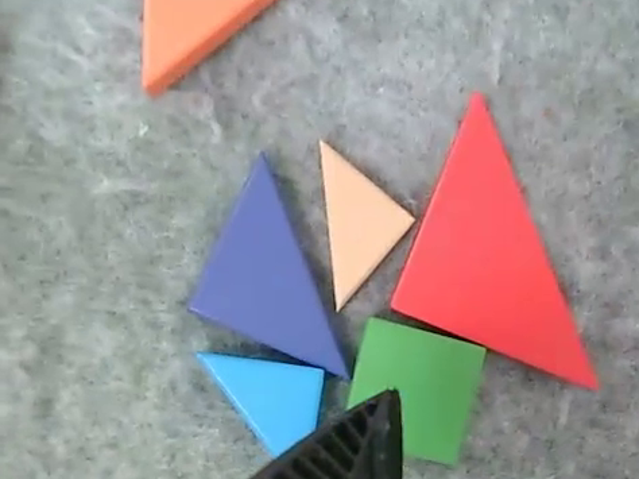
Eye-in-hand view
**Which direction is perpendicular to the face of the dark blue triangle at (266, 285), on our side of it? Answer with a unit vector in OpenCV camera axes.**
(0.01, -0.13, -0.99)

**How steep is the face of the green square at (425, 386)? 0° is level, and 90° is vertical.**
1 degree

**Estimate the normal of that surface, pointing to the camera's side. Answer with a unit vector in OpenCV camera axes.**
(0.00, -0.11, -0.99)

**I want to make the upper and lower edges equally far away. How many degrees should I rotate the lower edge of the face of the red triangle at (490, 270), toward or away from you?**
turn it away from me by 5 degrees

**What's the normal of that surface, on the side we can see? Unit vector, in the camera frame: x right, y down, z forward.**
(0.04, -0.14, -0.99)

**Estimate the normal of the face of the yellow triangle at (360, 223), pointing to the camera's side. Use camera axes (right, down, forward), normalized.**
(-0.03, -0.12, -0.99)

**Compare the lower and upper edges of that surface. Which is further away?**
upper

